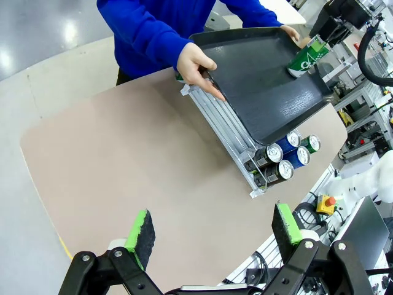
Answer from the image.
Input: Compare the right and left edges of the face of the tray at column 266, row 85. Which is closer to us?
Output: Left
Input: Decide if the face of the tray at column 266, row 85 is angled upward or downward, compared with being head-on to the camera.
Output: Up
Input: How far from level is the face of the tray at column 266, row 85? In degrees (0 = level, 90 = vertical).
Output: 2 deg
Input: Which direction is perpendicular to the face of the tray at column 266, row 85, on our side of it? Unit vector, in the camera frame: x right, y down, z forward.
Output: (0.34, -0.29, -0.90)
